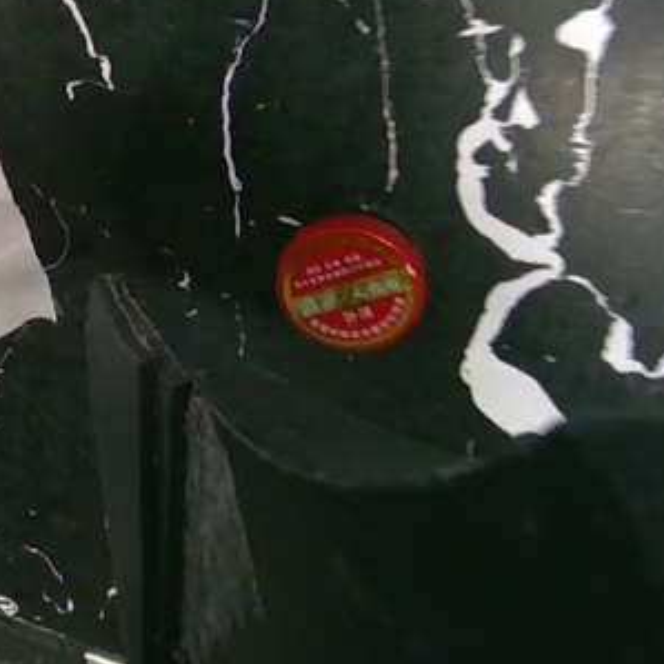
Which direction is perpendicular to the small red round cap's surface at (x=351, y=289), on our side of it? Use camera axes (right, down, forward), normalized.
(-0.10, 0.44, -0.89)
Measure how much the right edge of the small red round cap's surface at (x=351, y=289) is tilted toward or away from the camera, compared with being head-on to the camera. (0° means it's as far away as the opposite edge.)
5° toward the camera
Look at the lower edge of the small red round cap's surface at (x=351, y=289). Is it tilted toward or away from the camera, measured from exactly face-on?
away from the camera
